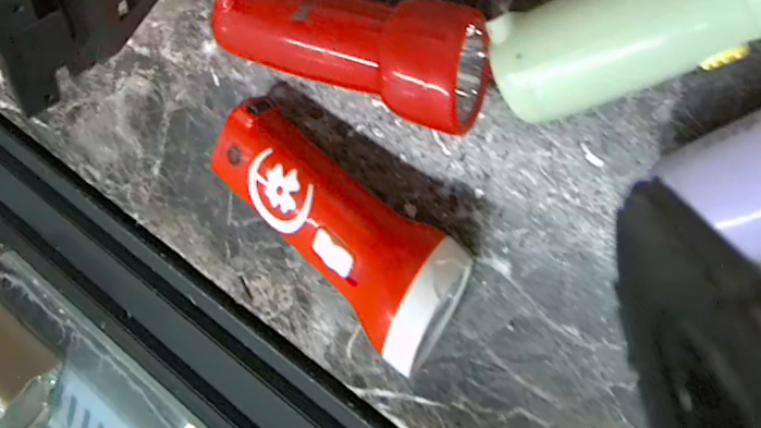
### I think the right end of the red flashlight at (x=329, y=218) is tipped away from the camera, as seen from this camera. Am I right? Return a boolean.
false

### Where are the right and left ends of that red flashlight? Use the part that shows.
(x=443, y=329) and (x=227, y=119)

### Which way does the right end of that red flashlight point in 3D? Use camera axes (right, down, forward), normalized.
[0.76, 0.57, -0.30]

